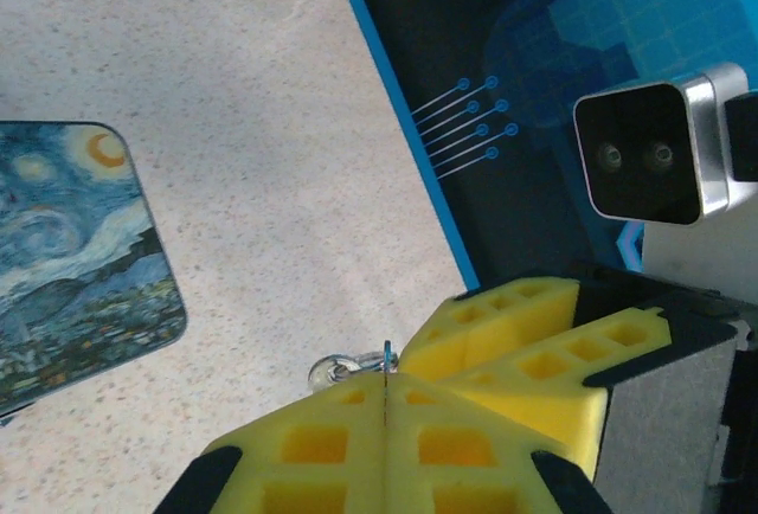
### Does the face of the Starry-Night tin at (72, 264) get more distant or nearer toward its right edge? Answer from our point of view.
more distant

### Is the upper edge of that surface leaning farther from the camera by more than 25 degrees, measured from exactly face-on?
no

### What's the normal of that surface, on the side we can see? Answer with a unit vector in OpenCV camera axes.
[0.75, -0.28, -0.60]

